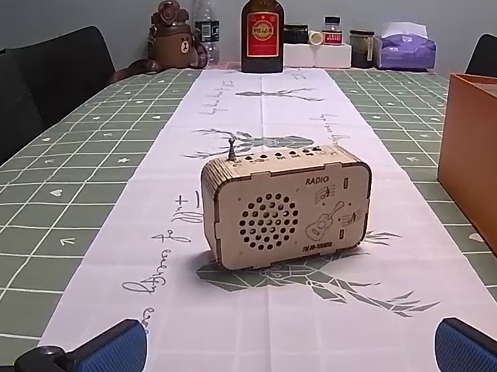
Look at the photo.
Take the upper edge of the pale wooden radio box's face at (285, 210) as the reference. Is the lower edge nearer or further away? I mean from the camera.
Further away.
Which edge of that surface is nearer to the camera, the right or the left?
Left.
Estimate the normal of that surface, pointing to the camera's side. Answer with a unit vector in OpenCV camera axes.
x=0.30, y=0.35, z=-0.89
